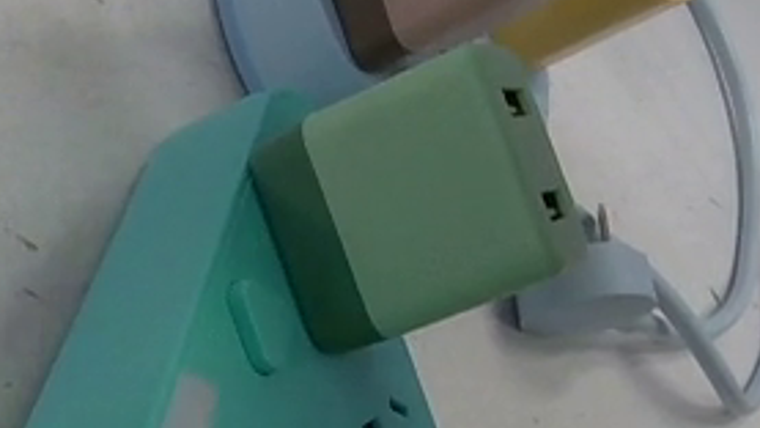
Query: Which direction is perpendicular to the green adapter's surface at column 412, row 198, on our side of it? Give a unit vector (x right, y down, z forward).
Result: (-0.20, 0.08, -0.98)
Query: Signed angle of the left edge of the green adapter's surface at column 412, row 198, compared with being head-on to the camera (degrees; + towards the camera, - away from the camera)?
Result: -10
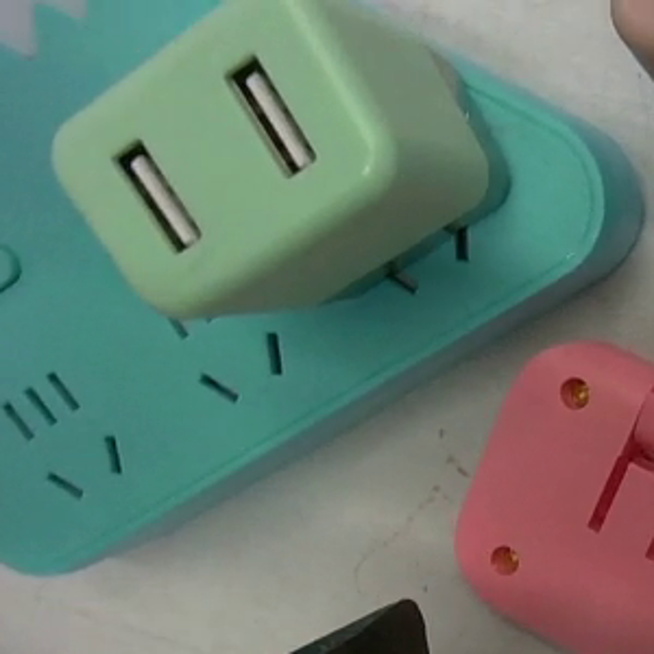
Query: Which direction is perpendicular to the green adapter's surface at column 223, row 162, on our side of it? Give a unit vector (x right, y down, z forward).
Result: (-0.48, 0.10, -0.87)
